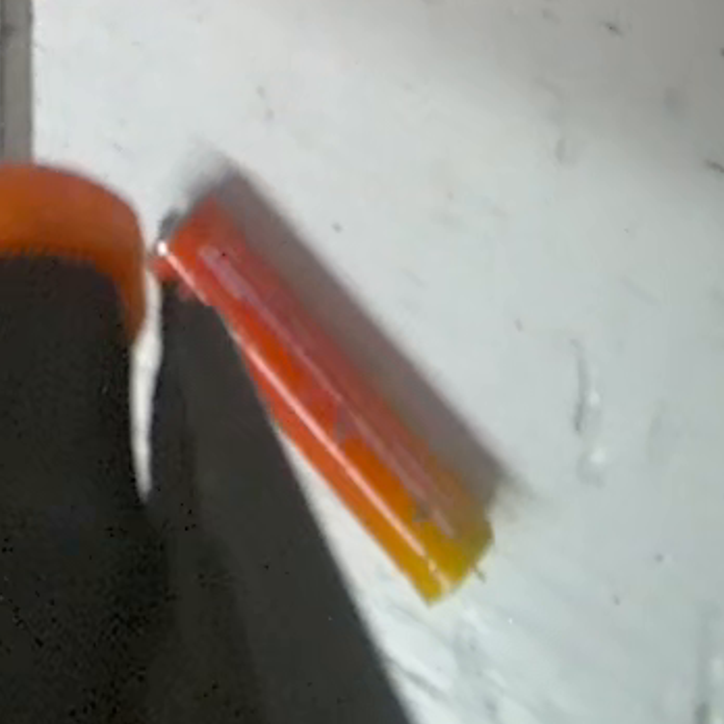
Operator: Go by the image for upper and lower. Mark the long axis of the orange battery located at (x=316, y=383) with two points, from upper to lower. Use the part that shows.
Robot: (x=186, y=212) and (x=465, y=576)
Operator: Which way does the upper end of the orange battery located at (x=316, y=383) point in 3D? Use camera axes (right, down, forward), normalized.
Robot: x=-0.67, y=-0.74, z=0.07
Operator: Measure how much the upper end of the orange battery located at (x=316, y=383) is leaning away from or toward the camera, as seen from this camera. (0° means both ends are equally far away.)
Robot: away by 4 deg
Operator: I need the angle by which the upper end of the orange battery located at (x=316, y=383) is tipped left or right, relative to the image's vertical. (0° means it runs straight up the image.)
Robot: left by 38 deg
